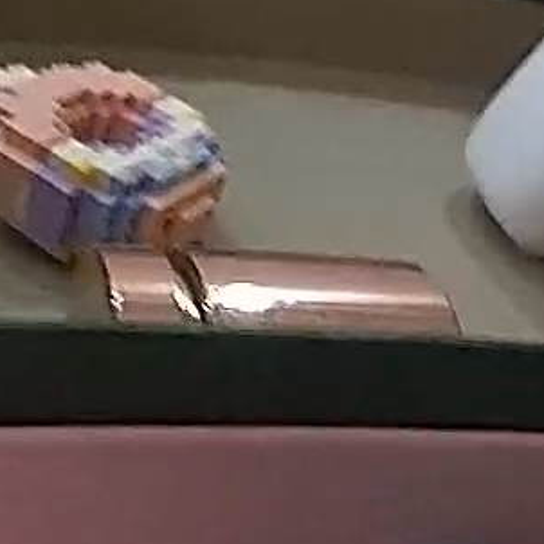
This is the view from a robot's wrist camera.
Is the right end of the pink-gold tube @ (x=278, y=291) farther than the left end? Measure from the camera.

Yes

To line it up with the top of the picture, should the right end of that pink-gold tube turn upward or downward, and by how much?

Turn it up by 3°

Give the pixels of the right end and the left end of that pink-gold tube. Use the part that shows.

(x=459, y=304) and (x=95, y=284)

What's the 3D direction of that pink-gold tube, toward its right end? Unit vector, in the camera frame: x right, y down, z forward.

[0.94, 0.04, 0.33]

